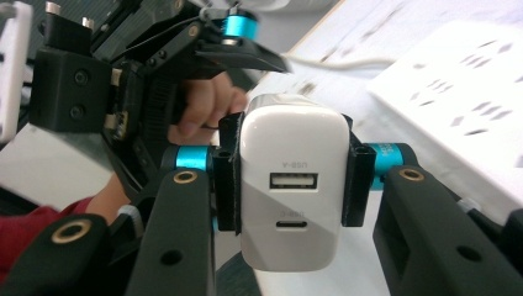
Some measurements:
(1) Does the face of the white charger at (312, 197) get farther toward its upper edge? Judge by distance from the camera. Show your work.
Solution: Normal (right, down, forward): x=-0.01, y=0.16, z=-0.99
Result: no
